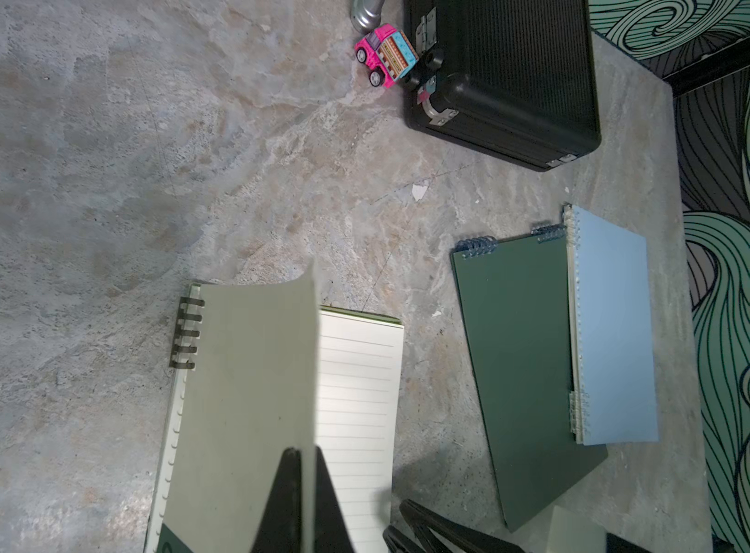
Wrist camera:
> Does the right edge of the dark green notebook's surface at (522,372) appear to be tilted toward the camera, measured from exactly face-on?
No.
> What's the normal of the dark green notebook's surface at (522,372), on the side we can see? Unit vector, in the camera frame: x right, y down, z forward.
[0.56, -0.11, -0.82]
